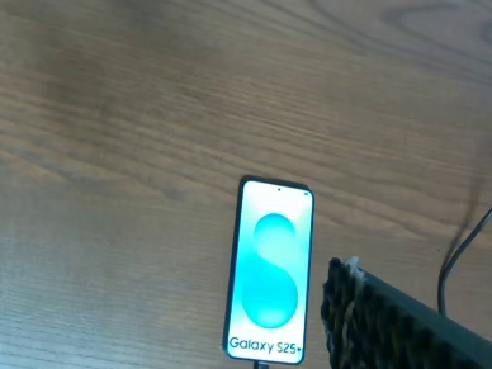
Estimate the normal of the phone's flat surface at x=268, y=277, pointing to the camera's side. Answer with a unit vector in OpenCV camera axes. [0.41, -0.08, -0.91]
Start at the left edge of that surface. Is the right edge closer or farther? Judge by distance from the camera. Farther.
